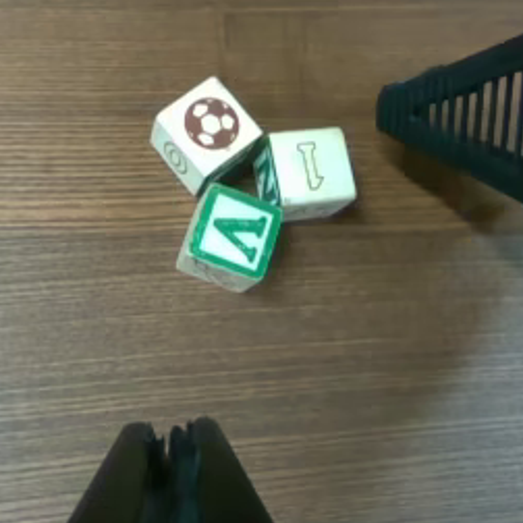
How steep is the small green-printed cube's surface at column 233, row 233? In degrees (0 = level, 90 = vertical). 1°
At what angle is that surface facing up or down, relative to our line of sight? up by 13°
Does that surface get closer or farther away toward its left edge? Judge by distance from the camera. closer
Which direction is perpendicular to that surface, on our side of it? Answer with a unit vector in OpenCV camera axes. [0.22, -0.19, -0.96]
